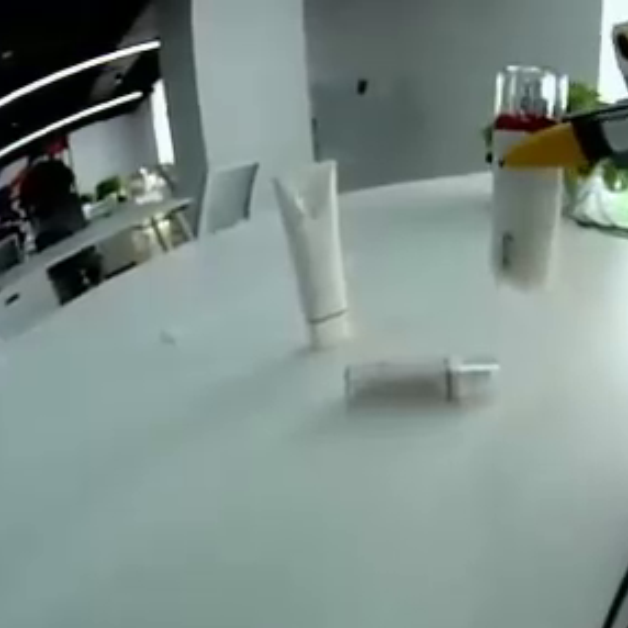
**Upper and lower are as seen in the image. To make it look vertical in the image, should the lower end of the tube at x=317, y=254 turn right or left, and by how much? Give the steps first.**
Ends: lower x=330, y=345; upper x=306, y=165
Result: Turn it left by 8 deg.

